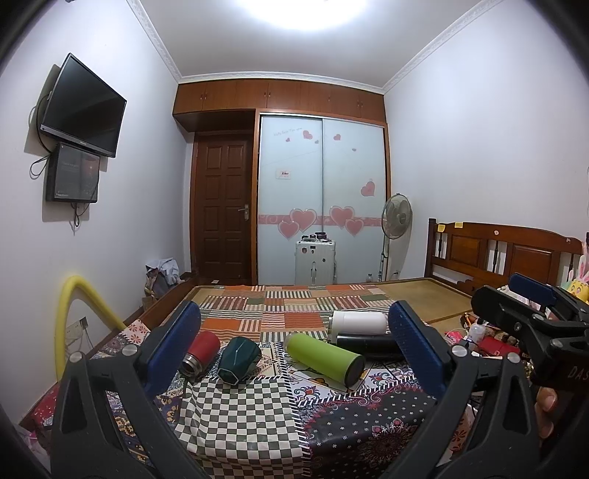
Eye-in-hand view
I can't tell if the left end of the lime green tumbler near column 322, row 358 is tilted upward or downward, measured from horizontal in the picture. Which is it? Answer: up
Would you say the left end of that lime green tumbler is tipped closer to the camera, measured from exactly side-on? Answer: no
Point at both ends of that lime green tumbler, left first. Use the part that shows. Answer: column 285, row 338 and column 361, row 375
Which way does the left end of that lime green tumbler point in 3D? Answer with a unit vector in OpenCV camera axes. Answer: [-0.65, -0.04, 0.76]
